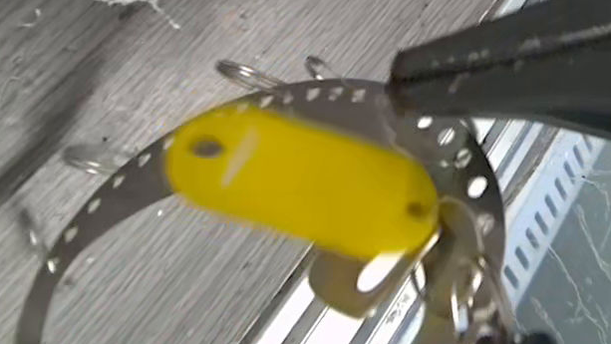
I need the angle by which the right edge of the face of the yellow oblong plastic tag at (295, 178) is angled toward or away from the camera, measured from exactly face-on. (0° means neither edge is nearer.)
0 deg

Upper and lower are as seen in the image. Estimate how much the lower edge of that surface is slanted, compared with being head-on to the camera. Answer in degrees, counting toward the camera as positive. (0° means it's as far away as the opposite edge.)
11

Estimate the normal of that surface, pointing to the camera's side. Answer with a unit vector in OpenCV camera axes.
x=0.01, y=-0.20, z=-0.98

